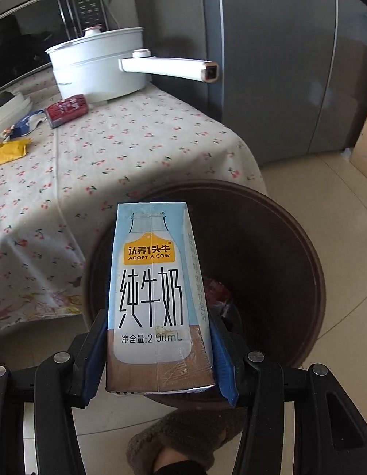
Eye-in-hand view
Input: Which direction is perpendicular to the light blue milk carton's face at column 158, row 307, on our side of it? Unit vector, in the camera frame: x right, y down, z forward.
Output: [0.09, -0.67, -0.74]
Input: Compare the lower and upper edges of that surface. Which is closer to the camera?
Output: Lower.
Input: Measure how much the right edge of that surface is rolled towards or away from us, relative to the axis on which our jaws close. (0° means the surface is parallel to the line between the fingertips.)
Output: 0°.
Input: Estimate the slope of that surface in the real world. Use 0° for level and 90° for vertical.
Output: 11°.
